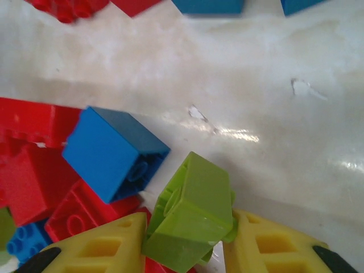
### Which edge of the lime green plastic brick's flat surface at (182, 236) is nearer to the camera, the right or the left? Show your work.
Normal (right, down, forward): (-0.12, 0.40, -0.91)
Result: the right edge

